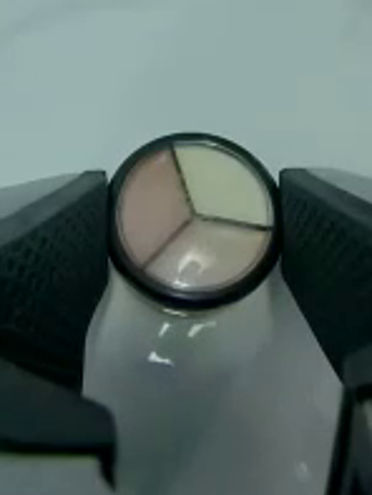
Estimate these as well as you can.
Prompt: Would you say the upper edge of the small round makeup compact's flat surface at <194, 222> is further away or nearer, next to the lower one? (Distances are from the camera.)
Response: Further away

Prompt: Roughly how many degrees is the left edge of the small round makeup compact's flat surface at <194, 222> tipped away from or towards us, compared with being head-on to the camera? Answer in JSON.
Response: {"direction": "towards", "degrees": 5}

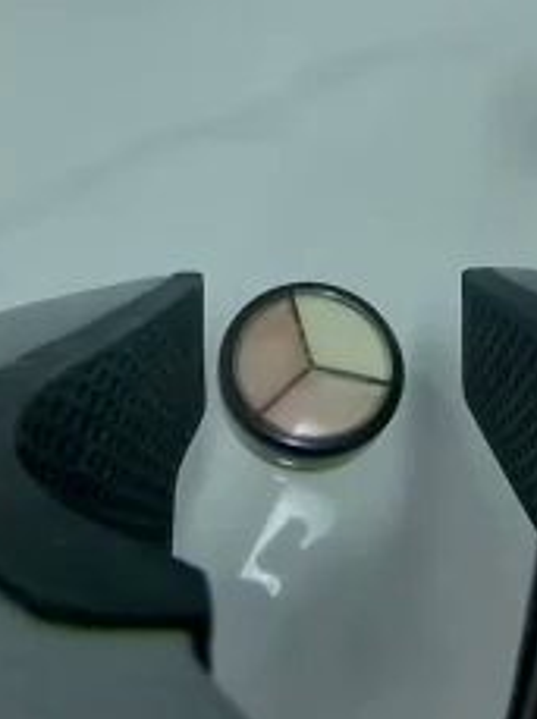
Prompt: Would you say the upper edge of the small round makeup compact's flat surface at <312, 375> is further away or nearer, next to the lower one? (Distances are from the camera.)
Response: Further away

